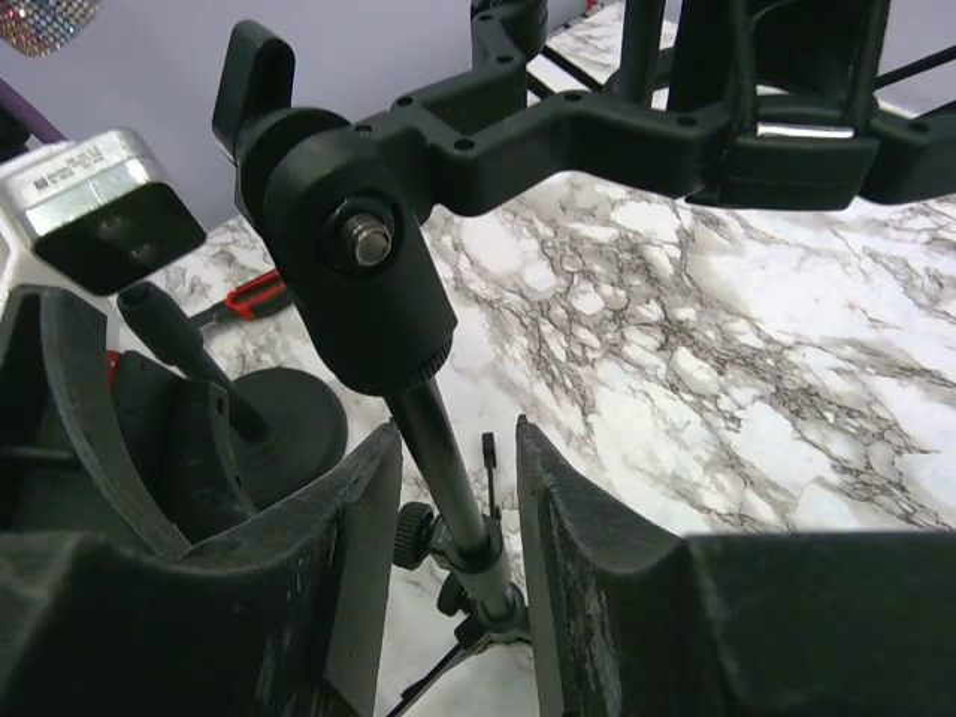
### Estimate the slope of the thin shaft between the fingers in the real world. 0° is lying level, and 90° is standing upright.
89 deg

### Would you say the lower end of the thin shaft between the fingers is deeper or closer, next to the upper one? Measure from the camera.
deeper

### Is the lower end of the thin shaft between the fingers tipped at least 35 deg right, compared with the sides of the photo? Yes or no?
no

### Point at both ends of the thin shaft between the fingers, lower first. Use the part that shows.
(475, 555) and (411, 388)

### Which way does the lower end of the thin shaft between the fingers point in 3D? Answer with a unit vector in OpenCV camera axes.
x=0.11, y=0.57, z=0.82

